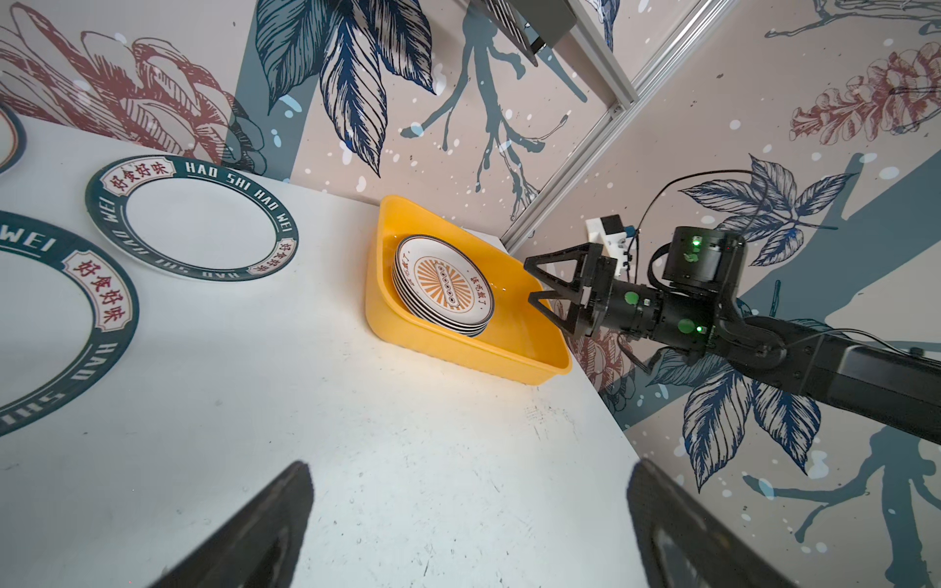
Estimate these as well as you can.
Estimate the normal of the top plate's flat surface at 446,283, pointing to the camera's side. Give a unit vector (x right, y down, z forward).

(0.55, -0.64, -0.54)

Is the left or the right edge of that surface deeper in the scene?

Right

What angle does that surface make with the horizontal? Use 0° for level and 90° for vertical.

3°

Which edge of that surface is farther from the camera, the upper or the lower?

Upper

